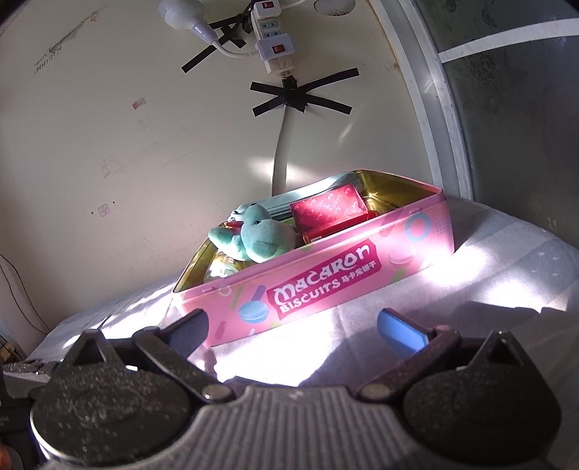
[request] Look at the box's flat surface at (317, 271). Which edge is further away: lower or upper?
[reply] The lower edge.
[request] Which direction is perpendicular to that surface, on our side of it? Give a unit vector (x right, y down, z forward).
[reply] (0.07, 0.31, -0.95)
